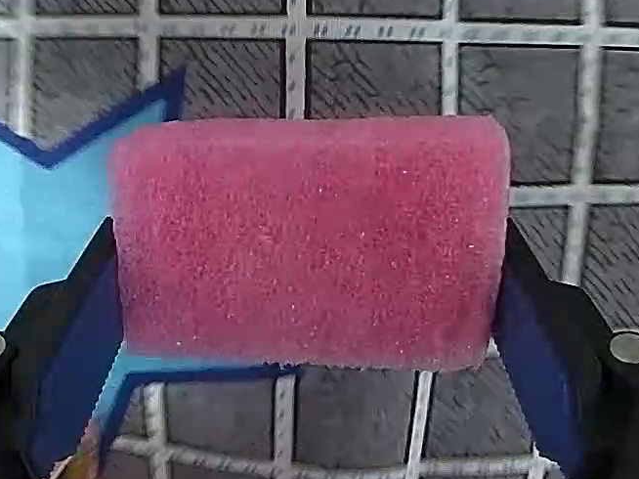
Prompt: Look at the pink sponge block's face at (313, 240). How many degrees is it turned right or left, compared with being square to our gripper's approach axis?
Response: Left by 5°

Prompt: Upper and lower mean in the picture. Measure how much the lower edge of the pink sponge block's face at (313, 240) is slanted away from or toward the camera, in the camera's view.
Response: Away from the camera by 17°

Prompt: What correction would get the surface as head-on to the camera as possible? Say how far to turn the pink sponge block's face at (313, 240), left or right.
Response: Turn it right by 4°

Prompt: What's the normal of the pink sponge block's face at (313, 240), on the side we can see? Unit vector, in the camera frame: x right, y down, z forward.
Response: x=-0.06, y=0.29, z=-0.96

